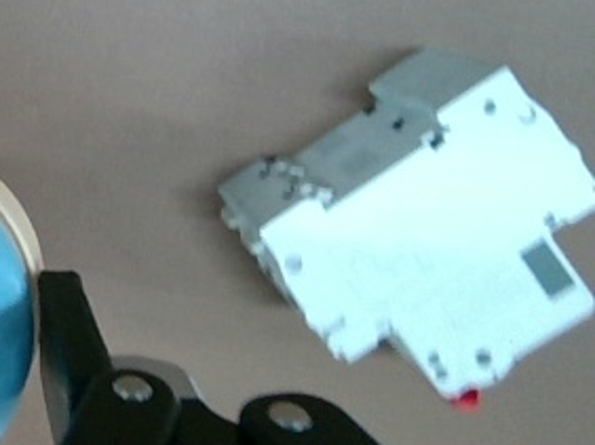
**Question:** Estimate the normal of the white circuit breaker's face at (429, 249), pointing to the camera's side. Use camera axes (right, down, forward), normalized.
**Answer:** x=0.35, y=0.35, z=-0.87

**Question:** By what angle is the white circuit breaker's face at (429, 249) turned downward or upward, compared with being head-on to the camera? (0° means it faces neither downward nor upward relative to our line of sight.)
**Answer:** downward by 24 deg

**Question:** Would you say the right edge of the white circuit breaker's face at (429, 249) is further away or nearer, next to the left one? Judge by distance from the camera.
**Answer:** further away

